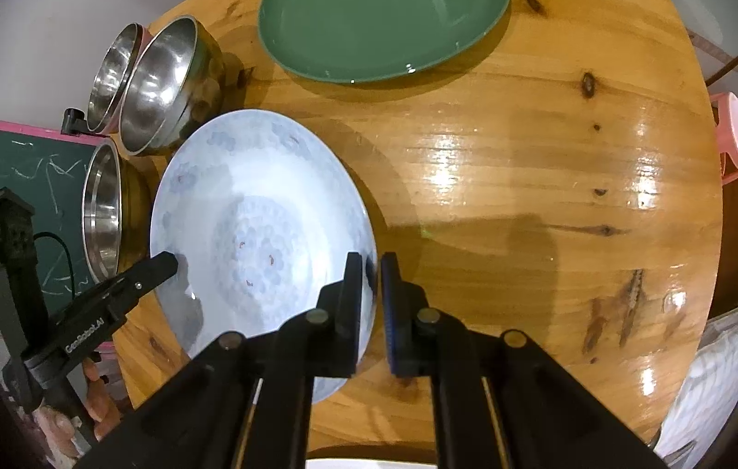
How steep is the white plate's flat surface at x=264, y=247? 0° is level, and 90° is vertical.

1 degree

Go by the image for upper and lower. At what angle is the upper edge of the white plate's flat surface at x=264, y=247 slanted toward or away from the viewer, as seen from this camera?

7 degrees toward

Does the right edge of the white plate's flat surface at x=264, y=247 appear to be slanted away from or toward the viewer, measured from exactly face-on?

Toward

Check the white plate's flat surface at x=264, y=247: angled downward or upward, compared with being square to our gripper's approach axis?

Up

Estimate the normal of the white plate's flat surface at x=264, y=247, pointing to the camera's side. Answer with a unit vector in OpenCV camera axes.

[-0.28, 0.06, -0.96]

